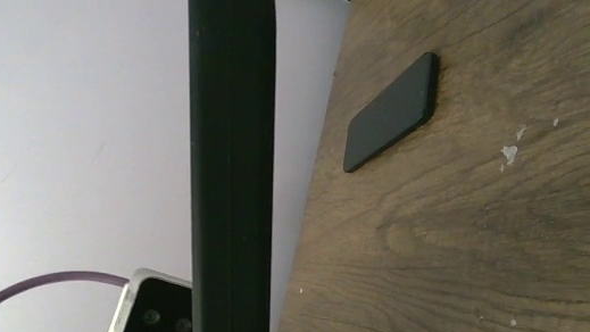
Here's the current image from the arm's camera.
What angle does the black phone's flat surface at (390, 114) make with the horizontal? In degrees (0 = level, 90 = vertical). 1 deg
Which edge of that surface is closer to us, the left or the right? Right
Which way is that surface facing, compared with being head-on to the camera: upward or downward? Up
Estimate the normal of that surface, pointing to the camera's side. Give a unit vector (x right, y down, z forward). (-0.91, -0.28, -0.30)
